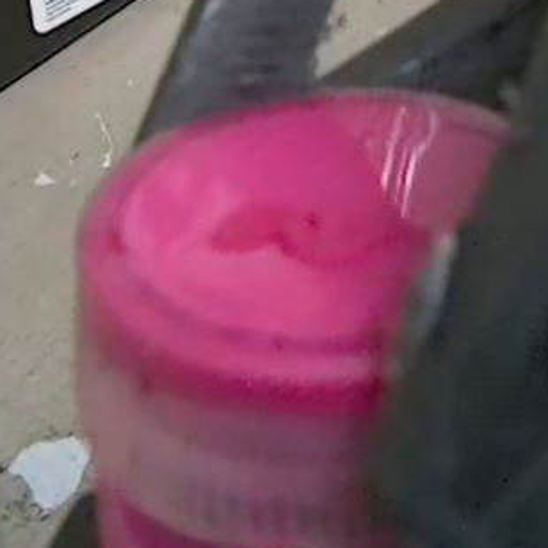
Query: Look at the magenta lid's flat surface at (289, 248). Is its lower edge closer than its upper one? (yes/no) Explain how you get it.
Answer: Normal (right, down, forward): x=-0.04, y=-0.77, z=-0.64
Result: yes
